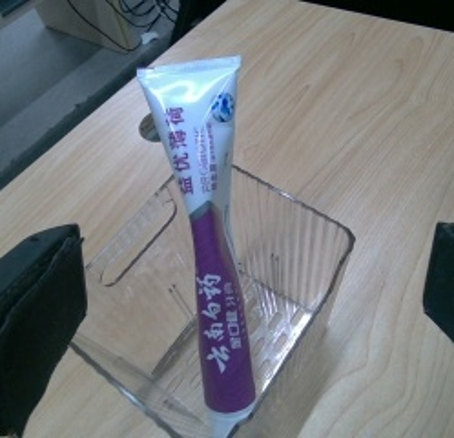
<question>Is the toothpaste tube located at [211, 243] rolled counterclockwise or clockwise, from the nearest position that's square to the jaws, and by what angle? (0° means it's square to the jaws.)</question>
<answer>CCW by 7 deg</answer>
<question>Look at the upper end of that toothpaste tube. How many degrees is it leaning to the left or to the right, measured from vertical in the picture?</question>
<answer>Left by 7 deg</answer>
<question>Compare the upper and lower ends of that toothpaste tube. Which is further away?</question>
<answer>Lower</answer>
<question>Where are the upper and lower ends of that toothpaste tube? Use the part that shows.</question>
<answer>[188, 62] and [235, 433]</answer>
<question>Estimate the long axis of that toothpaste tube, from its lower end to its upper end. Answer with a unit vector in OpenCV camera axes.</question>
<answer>(-0.11, -0.97, -0.23)</answer>
